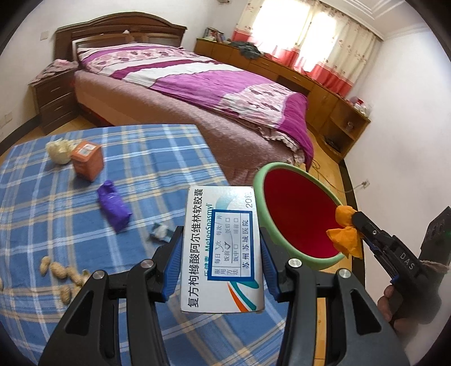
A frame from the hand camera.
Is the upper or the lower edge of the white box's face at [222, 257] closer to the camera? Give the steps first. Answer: Normal (right, down, forward): [0.05, -0.60, -0.80]
Result: The lower edge
